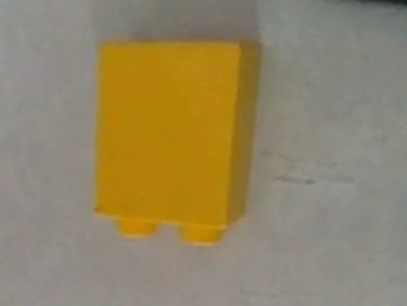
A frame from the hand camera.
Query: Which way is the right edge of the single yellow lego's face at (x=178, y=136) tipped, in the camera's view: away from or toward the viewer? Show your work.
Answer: Normal (right, down, forward): (-0.32, 0.08, -0.95)
Result: Toward
